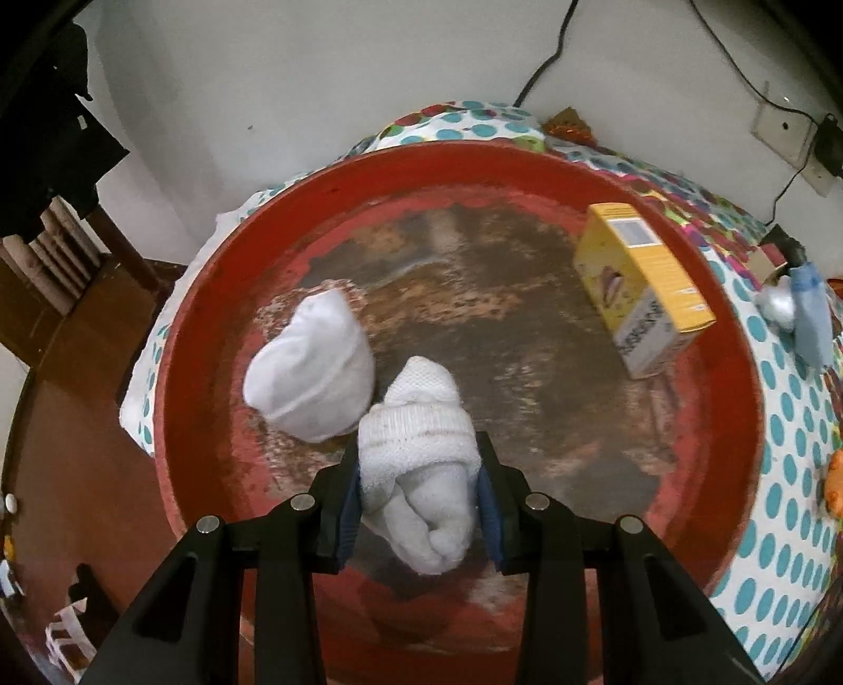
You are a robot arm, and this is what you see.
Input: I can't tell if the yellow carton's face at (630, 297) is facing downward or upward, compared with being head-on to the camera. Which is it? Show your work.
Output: Normal (right, down, forward): x=-0.97, y=0.22, z=-0.01
Result: Downward.
